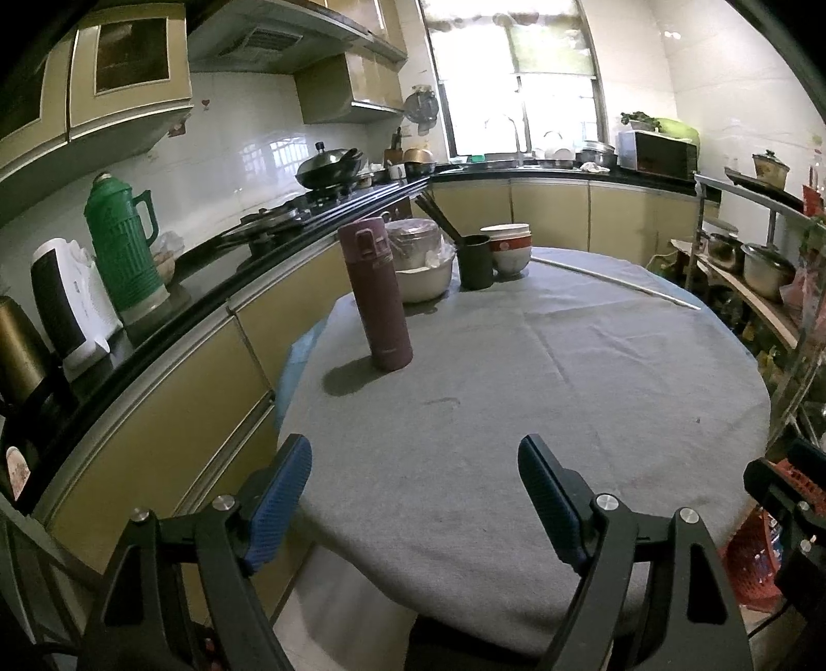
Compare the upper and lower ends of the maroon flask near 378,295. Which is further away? the lower end
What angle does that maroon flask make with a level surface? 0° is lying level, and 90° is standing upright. 88 deg
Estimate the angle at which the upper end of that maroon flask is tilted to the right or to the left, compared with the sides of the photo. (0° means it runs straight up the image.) 12 deg to the left
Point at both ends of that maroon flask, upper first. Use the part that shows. 362,220 and 394,370
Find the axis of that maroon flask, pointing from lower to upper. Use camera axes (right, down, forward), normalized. x=-0.14, y=-0.83, z=-0.54
